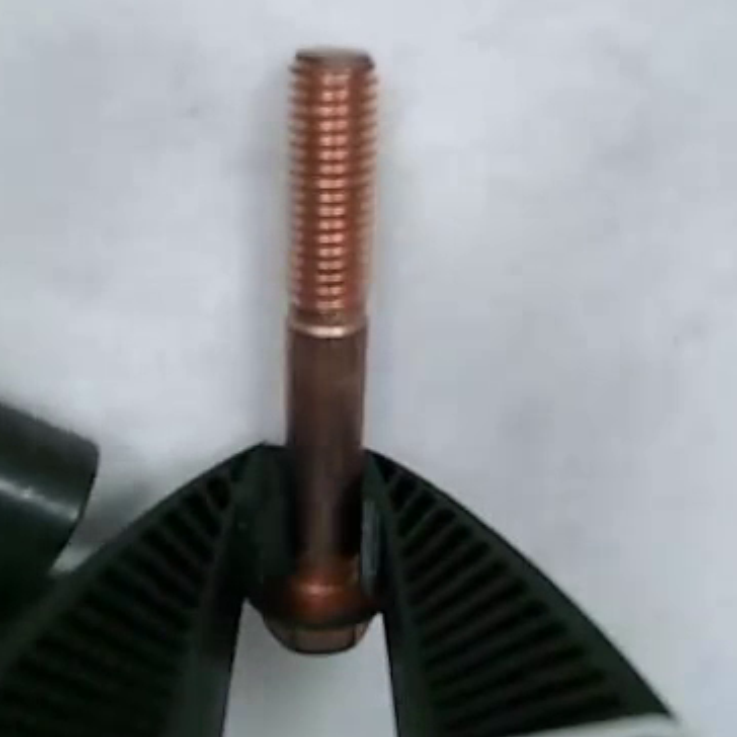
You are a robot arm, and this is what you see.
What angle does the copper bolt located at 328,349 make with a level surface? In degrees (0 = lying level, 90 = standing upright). 5 degrees
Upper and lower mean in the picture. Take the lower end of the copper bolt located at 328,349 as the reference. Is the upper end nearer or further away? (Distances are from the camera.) nearer
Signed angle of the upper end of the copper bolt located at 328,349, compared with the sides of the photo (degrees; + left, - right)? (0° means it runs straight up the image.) -2
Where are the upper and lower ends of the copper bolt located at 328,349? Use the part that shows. 337,49 and 319,651
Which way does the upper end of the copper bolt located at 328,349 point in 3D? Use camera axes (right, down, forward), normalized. (0.05, -0.90, -0.43)
